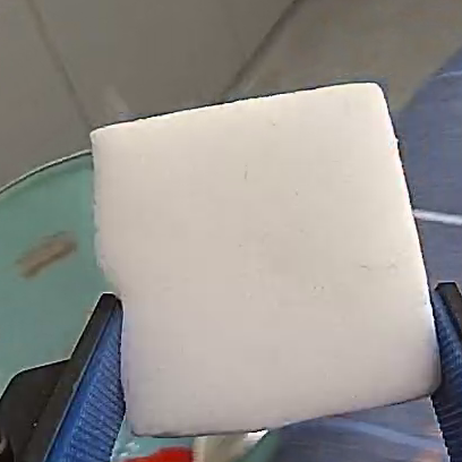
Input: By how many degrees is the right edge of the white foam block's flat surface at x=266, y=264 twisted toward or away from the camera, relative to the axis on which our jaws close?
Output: toward the camera by 3 deg
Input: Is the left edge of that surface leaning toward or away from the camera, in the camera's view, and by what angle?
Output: away from the camera by 3 deg
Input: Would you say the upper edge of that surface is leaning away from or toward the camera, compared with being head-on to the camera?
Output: away from the camera
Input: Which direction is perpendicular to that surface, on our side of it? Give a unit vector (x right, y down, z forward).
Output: x=-0.10, y=-0.22, z=-0.97
